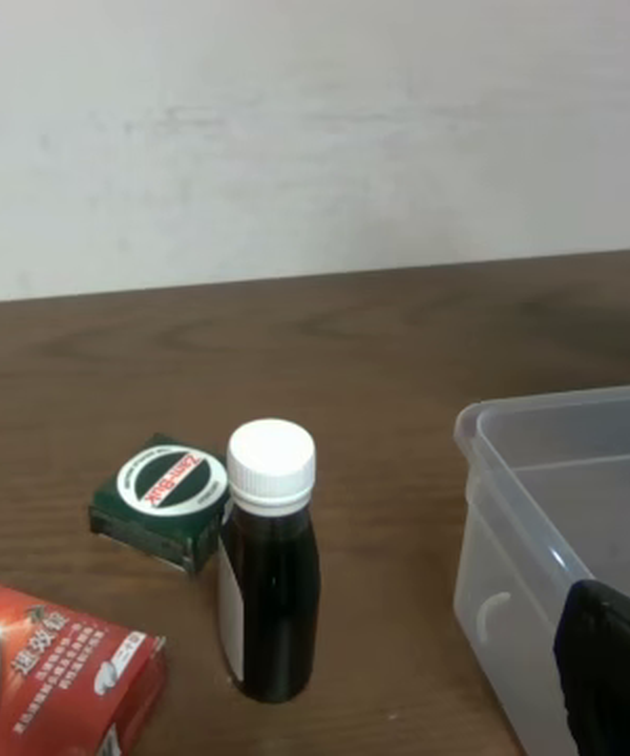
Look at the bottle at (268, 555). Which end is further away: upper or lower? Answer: lower
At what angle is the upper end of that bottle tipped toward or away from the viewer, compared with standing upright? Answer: away by 8°
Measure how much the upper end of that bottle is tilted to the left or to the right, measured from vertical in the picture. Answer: right by 1°
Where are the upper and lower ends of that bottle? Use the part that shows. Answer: (269, 420) and (267, 702)
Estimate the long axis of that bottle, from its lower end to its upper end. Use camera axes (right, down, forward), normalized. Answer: (0.03, -0.92, -0.39)
